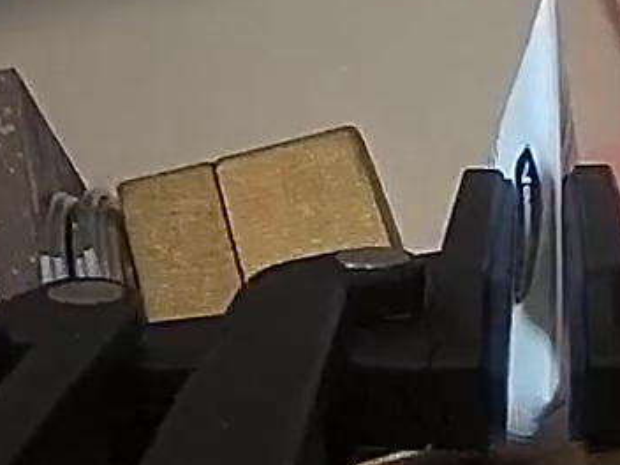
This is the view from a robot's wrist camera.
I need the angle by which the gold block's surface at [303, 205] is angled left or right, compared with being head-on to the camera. Left by 7 degrees
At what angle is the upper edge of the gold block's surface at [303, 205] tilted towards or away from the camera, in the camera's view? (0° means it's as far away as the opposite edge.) Away from the camera by 25 degrees
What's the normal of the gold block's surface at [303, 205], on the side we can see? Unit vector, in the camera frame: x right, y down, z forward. x=-0.11, y=-0.40, z=-0.91
